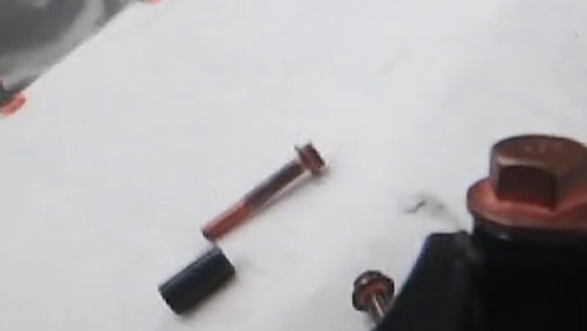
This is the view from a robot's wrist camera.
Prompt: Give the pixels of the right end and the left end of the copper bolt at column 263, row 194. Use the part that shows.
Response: column 317, row 151 and column 206, row 238

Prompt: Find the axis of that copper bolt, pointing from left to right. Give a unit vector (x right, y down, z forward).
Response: [0.78, -0.63, 0.06]

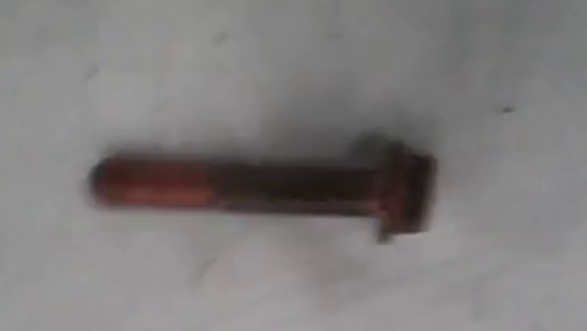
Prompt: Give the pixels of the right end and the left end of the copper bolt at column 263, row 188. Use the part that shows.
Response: column 432, row 198 and column 91, row 177

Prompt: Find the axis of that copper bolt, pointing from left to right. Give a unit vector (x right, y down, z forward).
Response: [0.99, 0.05, -0.16]

